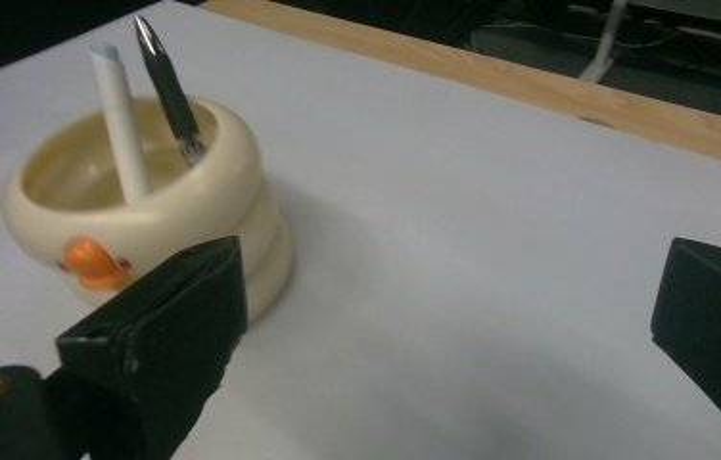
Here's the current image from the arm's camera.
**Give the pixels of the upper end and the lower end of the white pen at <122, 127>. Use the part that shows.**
<104, 45> and <138, 201>

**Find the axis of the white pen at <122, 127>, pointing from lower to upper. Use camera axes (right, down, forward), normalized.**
[-0.11, -0.97, -0.20]

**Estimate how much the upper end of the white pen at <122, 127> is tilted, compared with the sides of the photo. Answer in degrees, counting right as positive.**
-12

